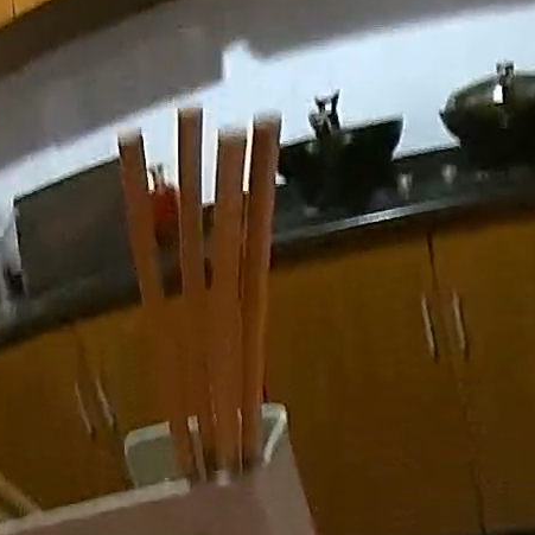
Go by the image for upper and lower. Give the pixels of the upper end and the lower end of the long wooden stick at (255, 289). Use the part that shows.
(268, 114) and (252, 466)
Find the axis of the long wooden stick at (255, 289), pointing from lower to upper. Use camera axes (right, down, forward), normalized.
x=0.03, y=-0.86, z=-0.51
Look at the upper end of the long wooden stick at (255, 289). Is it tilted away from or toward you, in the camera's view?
toward
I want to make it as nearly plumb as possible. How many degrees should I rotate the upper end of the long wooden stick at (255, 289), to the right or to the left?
turn it 14 deg left
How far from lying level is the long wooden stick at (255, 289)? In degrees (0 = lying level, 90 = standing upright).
61 deg
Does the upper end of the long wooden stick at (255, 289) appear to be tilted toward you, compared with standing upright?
yes
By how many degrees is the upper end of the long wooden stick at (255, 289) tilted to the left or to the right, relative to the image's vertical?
3 deg right
